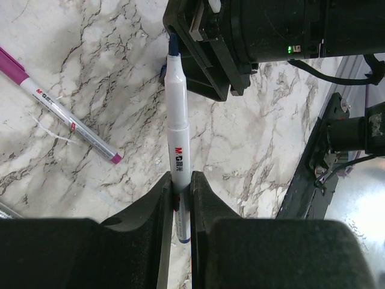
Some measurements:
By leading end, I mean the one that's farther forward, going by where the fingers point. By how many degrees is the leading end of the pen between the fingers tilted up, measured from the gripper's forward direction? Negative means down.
73

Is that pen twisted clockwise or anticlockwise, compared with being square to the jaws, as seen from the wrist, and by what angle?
0°.

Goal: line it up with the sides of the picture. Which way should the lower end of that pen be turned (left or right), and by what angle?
Turn it left by 3°.

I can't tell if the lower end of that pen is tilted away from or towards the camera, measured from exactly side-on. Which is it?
Away.

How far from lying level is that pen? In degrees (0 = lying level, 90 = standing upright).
29°.

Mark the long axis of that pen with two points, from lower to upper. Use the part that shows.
[184, 243] and [173, 33]

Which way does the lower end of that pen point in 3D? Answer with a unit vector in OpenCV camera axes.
x=0.01, y=0.84, z=0.54

